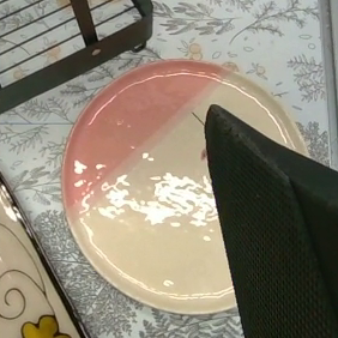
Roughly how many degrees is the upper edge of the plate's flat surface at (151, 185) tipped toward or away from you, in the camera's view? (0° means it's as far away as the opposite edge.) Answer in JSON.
{"direction": "away", "degrees": 8}
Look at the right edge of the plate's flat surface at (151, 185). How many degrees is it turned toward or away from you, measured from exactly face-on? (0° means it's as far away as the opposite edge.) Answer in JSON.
{"direction": "none", "degrees": 0}
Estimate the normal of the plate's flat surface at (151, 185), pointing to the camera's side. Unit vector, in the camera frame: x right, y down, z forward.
[0.03, -0.17, -0.98]
